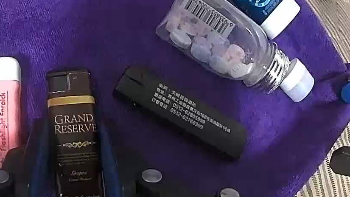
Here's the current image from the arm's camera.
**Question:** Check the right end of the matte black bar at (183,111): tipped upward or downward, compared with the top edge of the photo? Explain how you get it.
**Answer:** Ends: right (245,146); left (121,77)
Result: Down.

